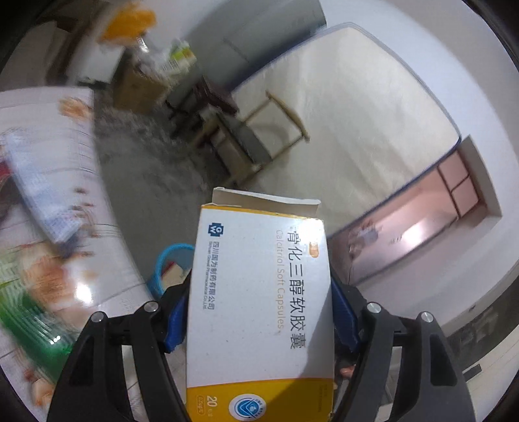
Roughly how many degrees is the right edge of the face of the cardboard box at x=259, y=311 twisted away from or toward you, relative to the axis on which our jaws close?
8° away from me
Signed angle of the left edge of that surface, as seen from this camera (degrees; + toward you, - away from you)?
9
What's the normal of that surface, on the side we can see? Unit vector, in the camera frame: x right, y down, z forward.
(0.15, -0.57, -0.81)
